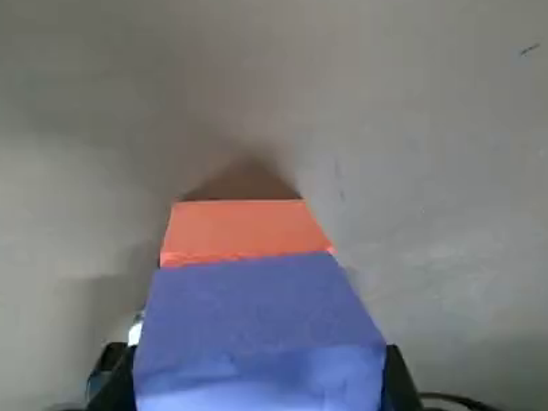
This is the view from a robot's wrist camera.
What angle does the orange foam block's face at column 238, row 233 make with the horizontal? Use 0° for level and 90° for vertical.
89 deg

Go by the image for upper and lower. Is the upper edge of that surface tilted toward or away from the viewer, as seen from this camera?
away

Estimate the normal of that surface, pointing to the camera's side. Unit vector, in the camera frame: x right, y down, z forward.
[0.02, -0.96, -0.26]

